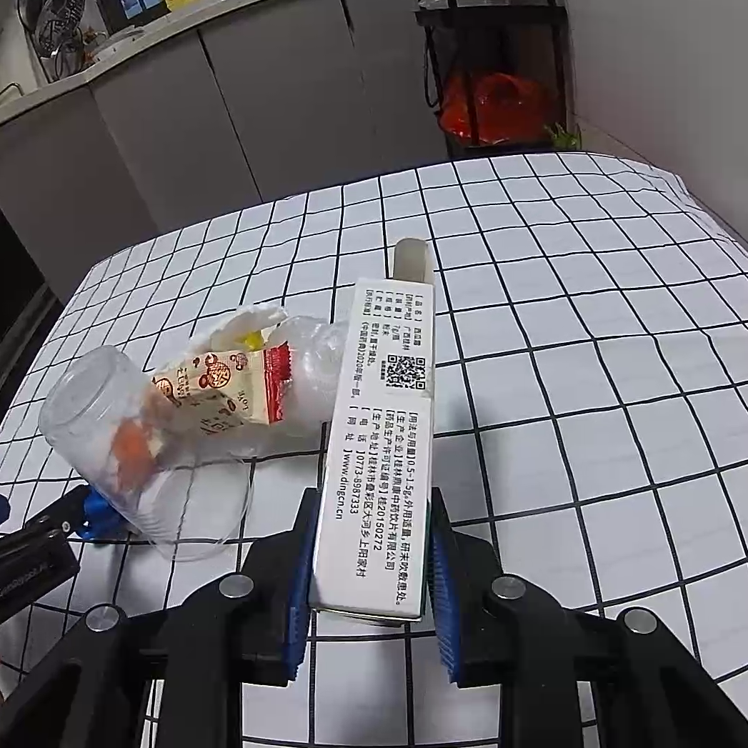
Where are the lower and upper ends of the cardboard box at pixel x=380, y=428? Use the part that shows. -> x=362, y=619 and x=397, y=238
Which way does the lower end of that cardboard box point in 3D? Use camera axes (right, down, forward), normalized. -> (-0.09, 0.84, -0.54)
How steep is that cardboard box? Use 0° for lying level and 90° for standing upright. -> 9 deg
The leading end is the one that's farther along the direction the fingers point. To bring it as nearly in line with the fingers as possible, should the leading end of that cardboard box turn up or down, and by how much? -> Turn it down by 46 deg
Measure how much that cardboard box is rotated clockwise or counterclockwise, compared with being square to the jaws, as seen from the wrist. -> Clockwise by 7 deg
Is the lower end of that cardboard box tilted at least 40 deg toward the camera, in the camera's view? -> No
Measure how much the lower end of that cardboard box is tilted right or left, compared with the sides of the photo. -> Left by 5 deg
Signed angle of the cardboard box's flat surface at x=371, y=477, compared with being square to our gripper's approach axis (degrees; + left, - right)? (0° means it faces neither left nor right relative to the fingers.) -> -2
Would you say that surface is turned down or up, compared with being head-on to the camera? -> Up
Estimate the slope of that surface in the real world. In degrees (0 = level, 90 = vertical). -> 18 deg
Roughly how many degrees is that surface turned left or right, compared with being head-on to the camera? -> Right by 2 deg
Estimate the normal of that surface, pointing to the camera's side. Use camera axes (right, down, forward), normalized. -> (0.04, -0.53, -0.84)
